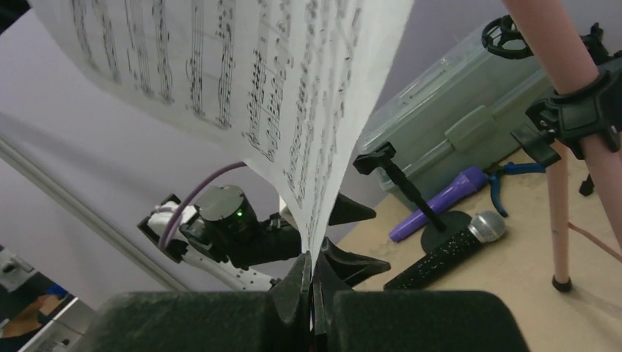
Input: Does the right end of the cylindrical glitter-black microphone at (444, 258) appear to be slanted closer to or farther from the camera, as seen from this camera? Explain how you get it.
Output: Ends: right (503, 219); left (388, 294)
Axis, left to right (right, down, forward): [0.71, -0.62, -0.32]
Result: Closer.
